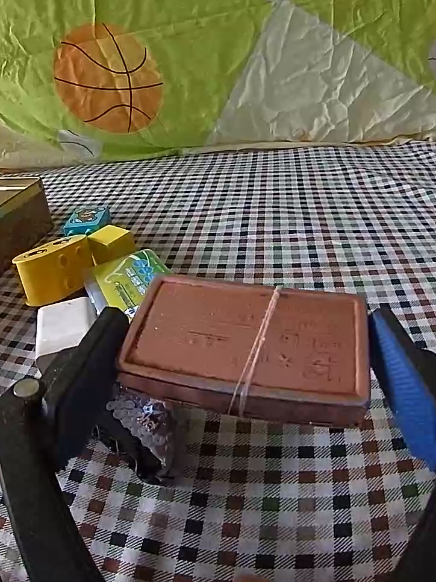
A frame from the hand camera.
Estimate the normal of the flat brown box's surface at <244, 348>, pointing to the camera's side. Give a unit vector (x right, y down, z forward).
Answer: [-0.07, -0.69, -0.72]
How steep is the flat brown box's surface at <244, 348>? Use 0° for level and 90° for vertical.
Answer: 9°.
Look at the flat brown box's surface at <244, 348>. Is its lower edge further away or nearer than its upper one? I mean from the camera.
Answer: Nearer.
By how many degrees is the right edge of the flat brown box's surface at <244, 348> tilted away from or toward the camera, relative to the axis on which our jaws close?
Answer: 1° toward the camera.
